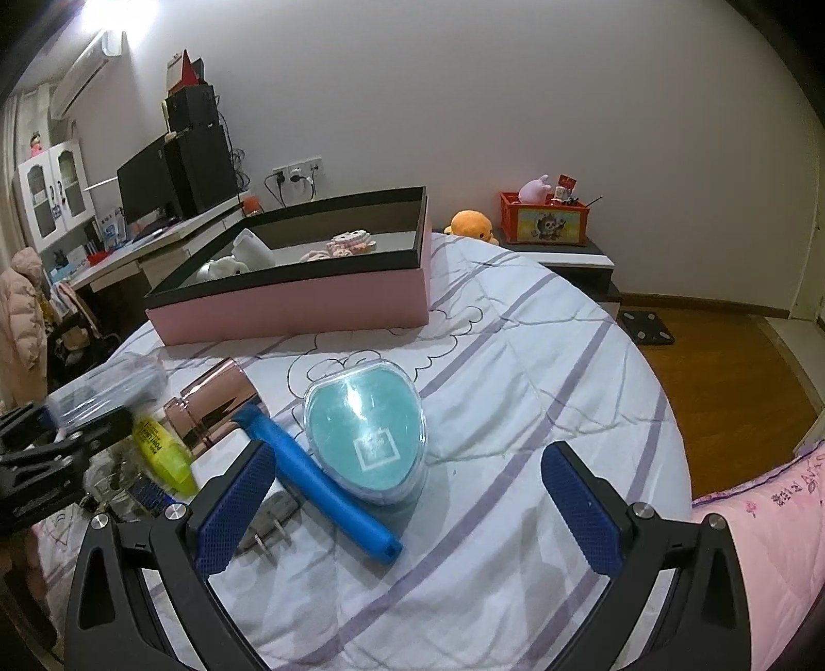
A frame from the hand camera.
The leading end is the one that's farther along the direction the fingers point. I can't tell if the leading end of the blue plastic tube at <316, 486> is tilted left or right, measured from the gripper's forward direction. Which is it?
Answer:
left
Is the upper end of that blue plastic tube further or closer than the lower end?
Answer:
further
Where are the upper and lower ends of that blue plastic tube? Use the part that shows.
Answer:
<245, 404> and <396, 559>
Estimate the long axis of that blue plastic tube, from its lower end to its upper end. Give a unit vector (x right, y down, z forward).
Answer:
(-0.75, -0.33, 0.58)
